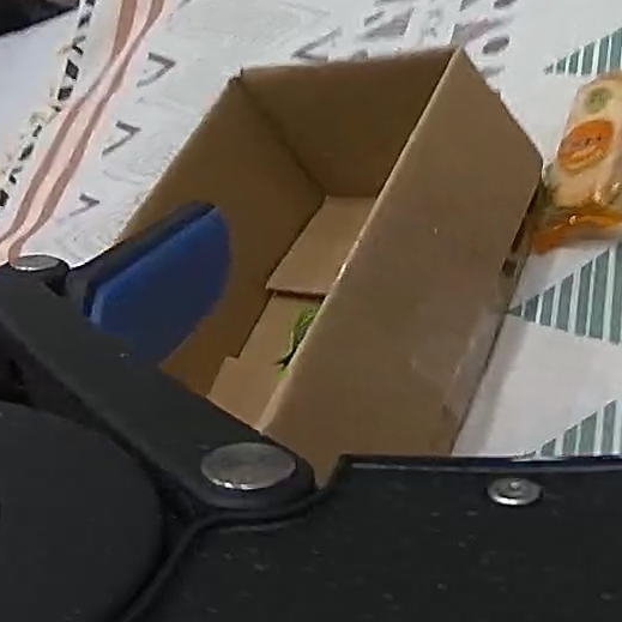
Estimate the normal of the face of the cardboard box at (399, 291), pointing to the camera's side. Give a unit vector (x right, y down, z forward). [0.67, 0.03, -0.74]
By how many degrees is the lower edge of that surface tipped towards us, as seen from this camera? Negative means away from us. -1
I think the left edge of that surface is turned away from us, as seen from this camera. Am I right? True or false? False
